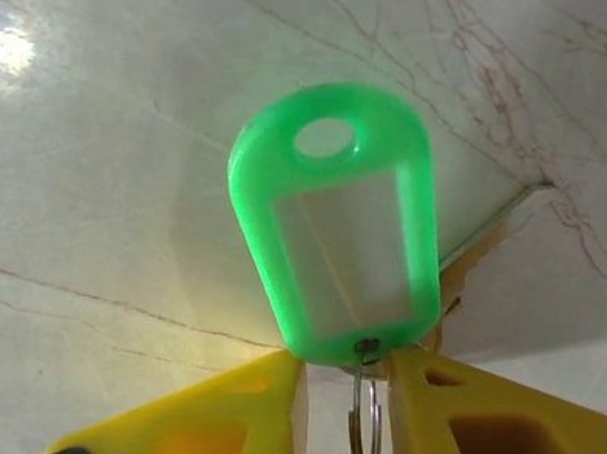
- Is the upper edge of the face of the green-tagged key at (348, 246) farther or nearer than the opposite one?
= Nearer.
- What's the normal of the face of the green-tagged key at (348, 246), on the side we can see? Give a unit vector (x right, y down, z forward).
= (0.04, 0.66, -0.75)
